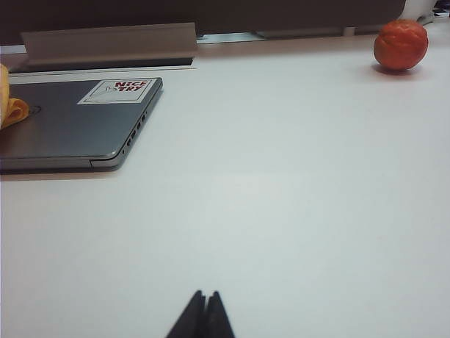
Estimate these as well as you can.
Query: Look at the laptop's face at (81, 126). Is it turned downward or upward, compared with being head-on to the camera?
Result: upward
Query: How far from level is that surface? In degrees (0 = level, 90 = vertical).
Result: 0 degrees
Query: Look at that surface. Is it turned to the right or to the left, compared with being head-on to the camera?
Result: to the left
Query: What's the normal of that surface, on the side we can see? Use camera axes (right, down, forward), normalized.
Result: x=-0.08, y=-0.81, z=-0.58
